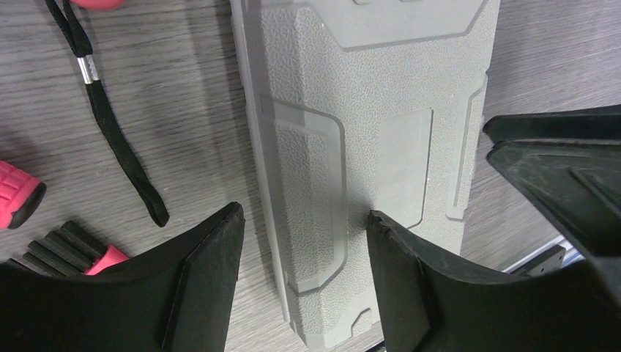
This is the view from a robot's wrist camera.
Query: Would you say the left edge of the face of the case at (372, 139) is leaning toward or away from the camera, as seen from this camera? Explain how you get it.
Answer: Normal (right, down, forward): [0.44, 0.36, -0.82]
Result: toward
